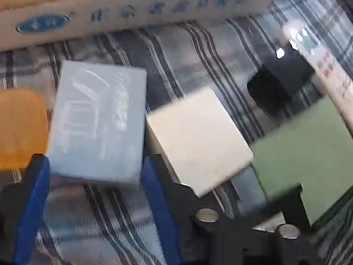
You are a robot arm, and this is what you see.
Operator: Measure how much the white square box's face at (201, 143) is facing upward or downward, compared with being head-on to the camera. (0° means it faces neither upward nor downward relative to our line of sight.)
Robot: 19 degrees up
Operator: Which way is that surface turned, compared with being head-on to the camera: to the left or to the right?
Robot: Right
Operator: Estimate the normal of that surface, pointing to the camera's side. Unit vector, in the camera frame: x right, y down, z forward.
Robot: x=0.29, y=-0.34, z=-0.89
